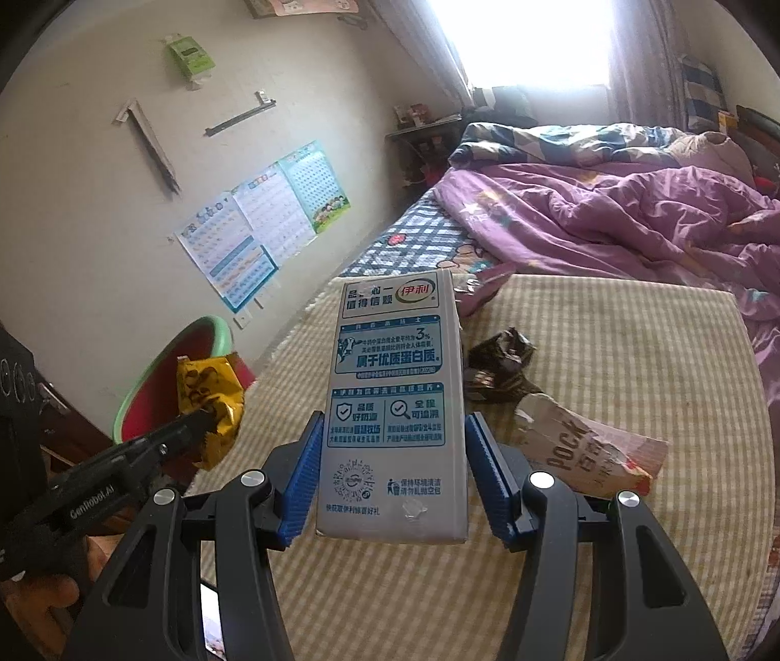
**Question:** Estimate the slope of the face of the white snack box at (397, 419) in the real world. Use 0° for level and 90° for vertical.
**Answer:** 16 deg.

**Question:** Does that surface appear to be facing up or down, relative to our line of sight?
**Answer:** Up.

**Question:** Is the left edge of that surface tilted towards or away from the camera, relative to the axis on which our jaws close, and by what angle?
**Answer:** 14 deg away from the camera.

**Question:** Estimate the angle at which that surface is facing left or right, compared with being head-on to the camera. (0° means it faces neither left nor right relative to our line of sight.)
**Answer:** 14 deg left.

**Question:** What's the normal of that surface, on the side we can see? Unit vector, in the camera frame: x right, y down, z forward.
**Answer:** x=-0.25, y=-0.51, z=-0.82

